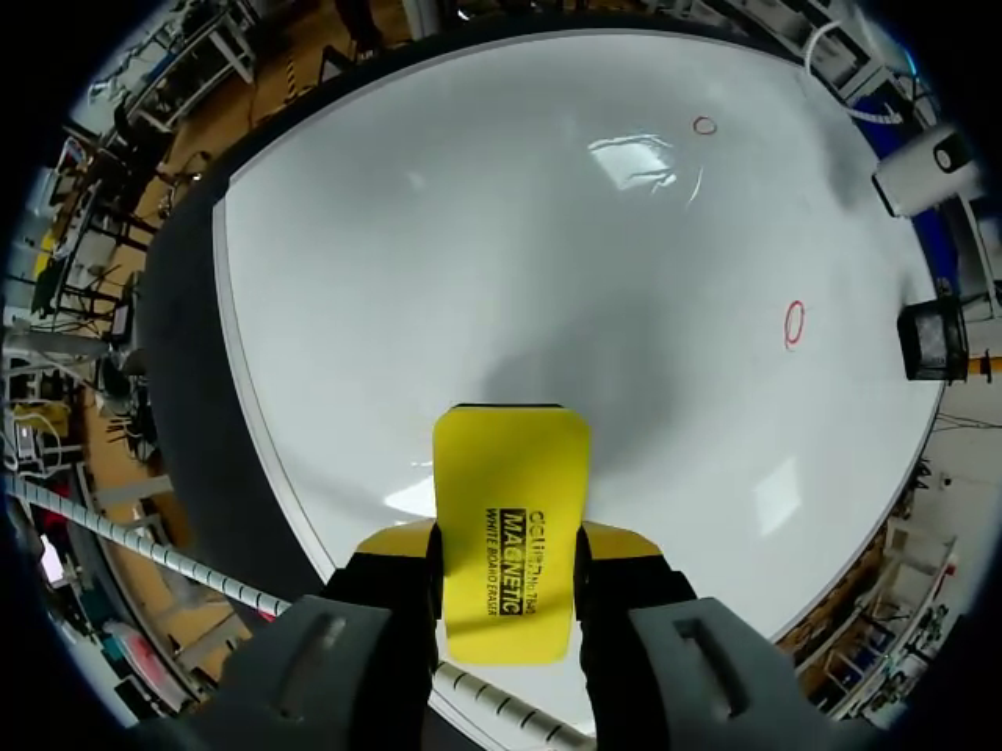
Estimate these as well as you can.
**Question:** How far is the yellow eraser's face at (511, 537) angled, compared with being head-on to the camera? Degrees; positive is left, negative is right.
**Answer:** 0

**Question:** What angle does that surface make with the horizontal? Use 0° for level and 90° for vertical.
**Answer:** 2 deg

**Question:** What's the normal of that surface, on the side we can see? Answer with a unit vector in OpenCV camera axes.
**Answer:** x=-0.03, y=-0.07, z=-1.00

